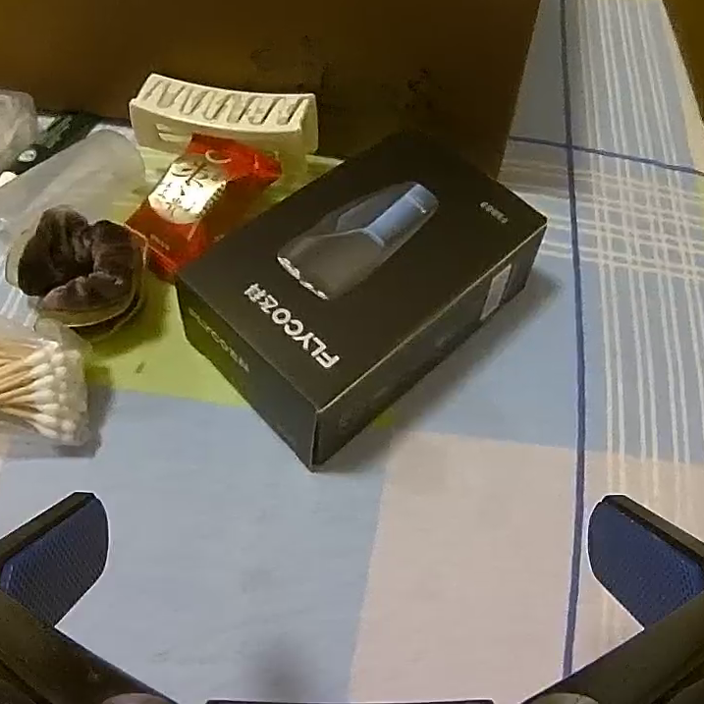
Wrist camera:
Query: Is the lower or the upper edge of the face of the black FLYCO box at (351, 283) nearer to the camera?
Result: lower
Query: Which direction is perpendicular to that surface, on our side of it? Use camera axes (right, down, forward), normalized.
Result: x=0.04, y=-0.53, z=-0.84
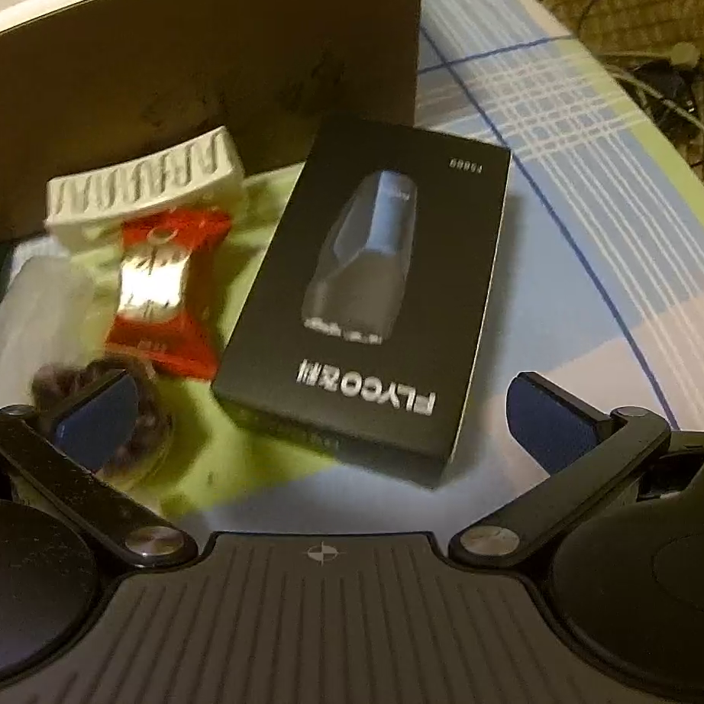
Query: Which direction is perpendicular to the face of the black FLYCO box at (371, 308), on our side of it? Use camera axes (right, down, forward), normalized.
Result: x=-0.05, y=-0.36, z=-0.93
